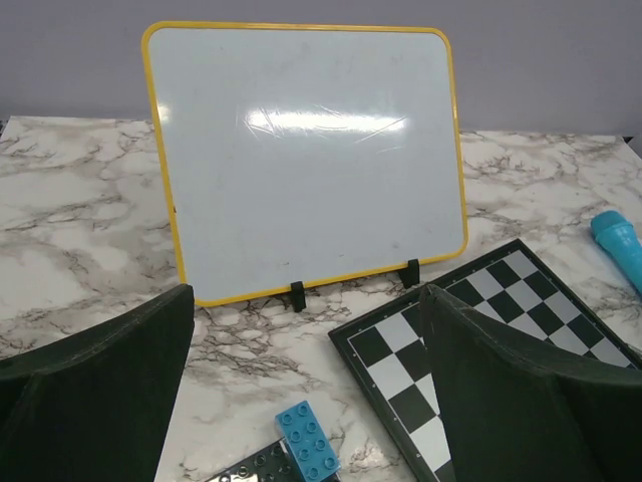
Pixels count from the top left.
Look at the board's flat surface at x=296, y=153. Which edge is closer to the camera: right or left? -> left
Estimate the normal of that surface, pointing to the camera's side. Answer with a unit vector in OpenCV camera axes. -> x=0.32, y=0.06, z=-0.95
